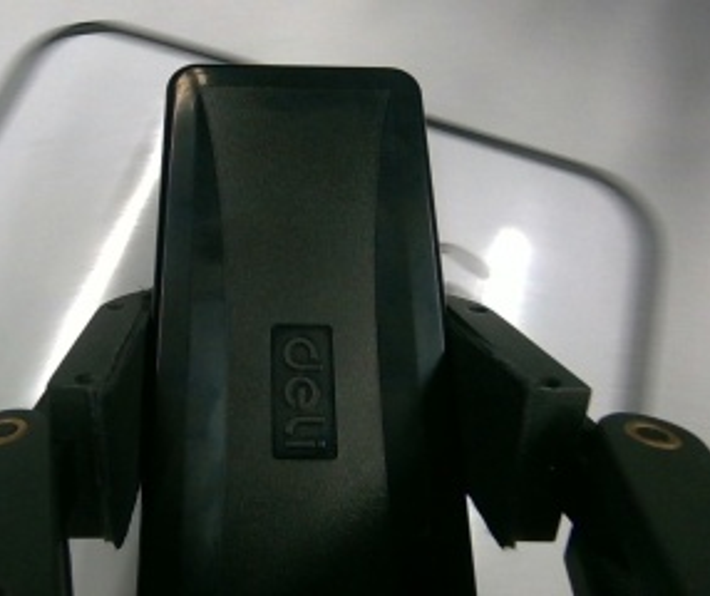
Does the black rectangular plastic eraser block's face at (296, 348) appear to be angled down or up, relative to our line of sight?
Up.
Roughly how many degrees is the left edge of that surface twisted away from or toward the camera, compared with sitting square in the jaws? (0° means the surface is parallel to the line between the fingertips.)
Toward by 1 degree.
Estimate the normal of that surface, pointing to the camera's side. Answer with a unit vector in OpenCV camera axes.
x=0.22, y=-0.32, z=-0.92
